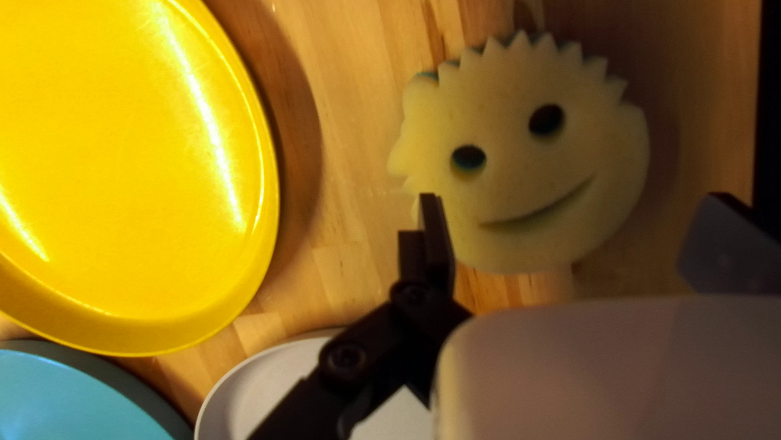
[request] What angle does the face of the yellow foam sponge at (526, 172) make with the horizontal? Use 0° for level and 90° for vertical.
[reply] 4 degrees.
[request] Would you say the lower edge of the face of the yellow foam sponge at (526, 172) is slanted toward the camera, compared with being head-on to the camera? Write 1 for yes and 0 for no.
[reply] 0
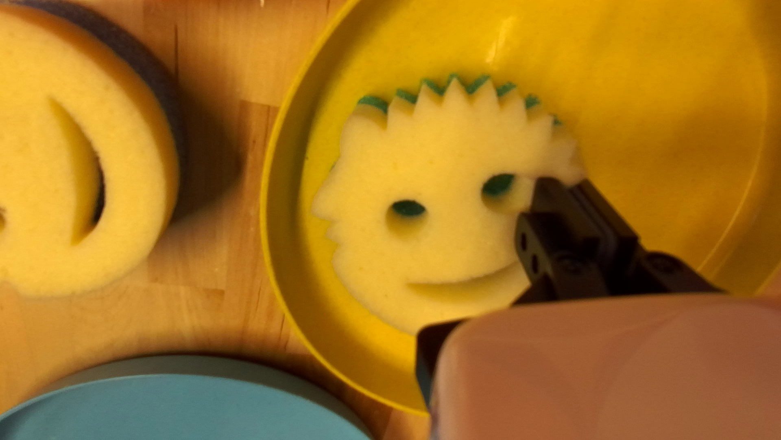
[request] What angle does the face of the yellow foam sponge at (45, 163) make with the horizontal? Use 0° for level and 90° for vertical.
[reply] 1 degree.
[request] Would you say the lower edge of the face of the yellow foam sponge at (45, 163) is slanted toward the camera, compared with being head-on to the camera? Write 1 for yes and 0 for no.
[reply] 0
